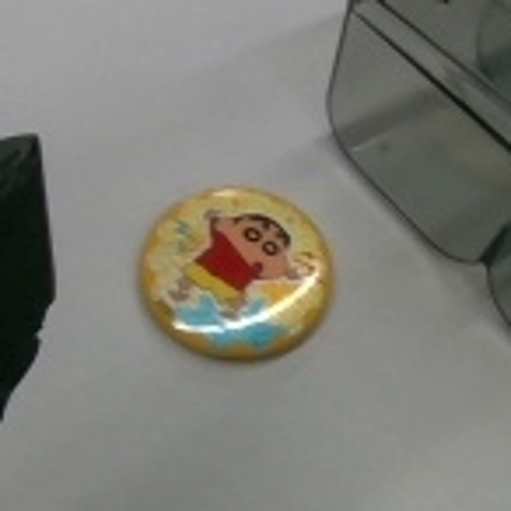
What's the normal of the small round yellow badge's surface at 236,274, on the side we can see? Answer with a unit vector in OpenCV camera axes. x=0.11, y=-0.51, z=-0.85
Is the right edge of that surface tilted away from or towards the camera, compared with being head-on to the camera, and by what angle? 6 degrees away
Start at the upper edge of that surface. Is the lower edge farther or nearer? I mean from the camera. nearer
